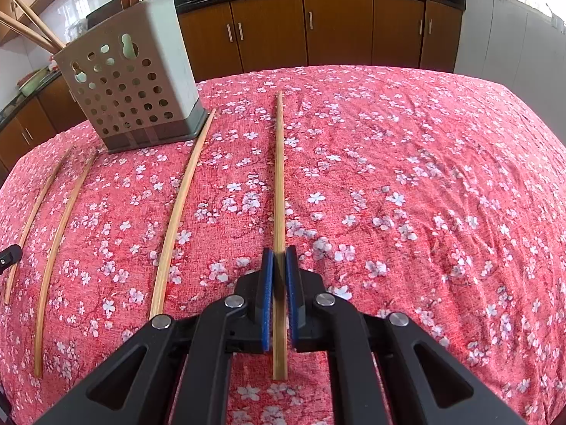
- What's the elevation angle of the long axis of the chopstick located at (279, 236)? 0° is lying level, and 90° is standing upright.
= 0°.
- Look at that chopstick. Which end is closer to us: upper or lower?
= Lower.
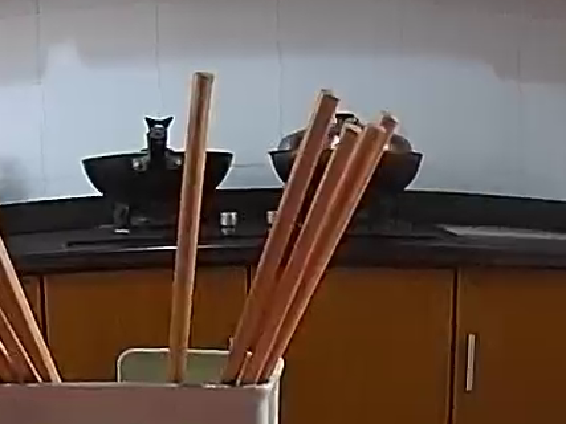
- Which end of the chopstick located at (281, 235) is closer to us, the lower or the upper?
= Upper.
